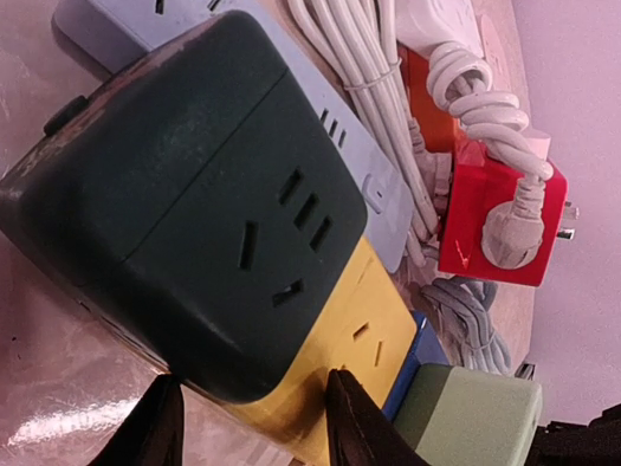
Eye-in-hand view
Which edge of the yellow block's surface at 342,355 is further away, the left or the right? right
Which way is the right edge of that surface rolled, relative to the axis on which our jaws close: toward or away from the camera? away
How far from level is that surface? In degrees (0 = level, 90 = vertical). 1°
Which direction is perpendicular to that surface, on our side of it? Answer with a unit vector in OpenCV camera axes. (0.74, 0.04, -0.67)
